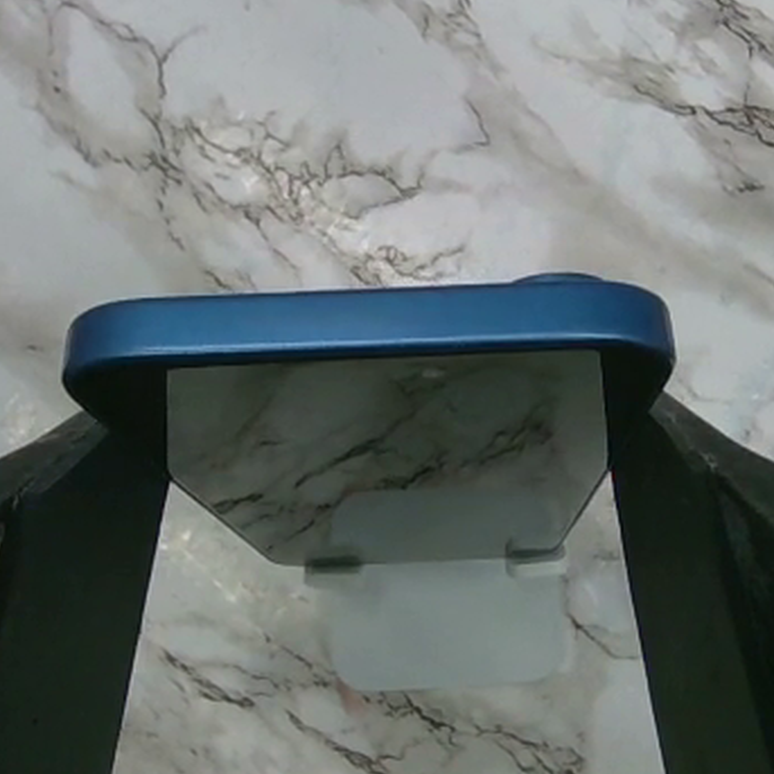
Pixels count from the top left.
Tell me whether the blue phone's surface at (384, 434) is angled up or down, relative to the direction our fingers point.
Down.
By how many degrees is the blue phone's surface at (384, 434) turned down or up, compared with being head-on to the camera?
74 degrees down.
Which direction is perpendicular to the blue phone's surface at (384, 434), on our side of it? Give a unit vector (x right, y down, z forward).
(0.03, 0.95, -0.32)
